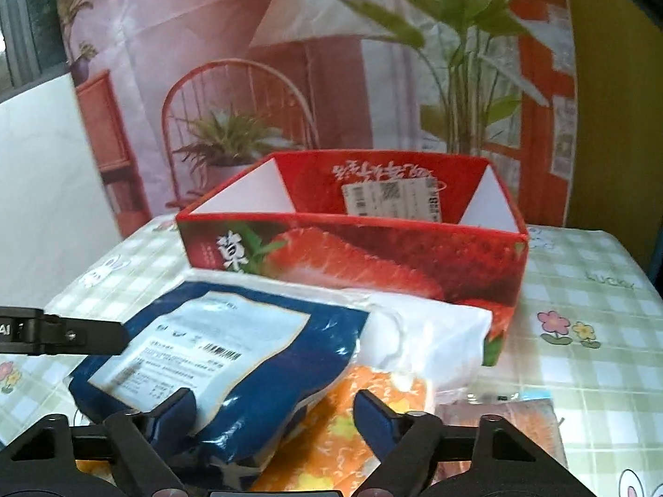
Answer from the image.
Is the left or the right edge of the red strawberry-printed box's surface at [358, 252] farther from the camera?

the left edge

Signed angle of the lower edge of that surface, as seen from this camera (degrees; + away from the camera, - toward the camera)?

28

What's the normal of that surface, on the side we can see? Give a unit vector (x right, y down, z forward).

[-0.31, 0.45, -0.84]

